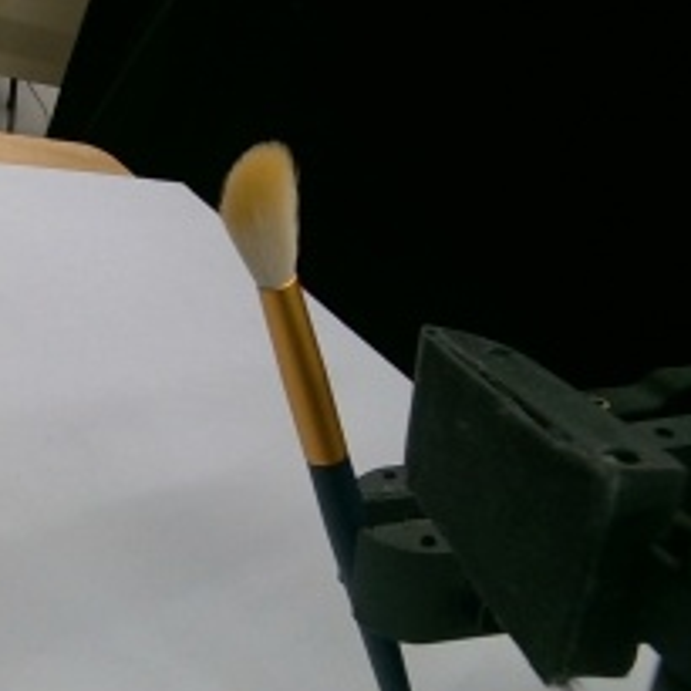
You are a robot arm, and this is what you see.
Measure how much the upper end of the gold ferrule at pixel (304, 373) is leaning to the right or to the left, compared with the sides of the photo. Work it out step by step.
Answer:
Ends: upper (278, 285); lower (331, 464)
Result: To the left by 16°
